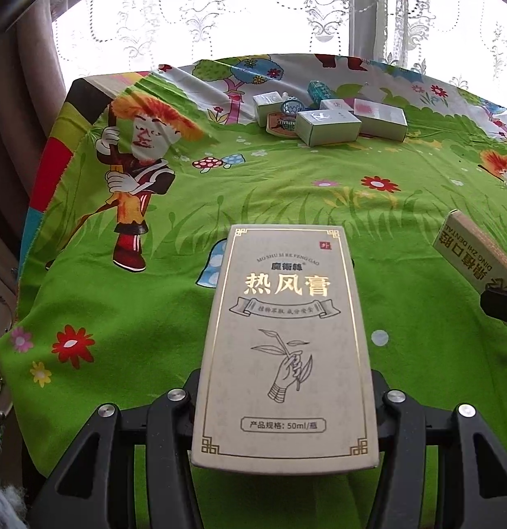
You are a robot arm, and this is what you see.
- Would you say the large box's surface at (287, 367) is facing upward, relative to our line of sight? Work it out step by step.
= Normal (right, down, forward): (-0.10, -0.63, -0.77)
Result: Yes.
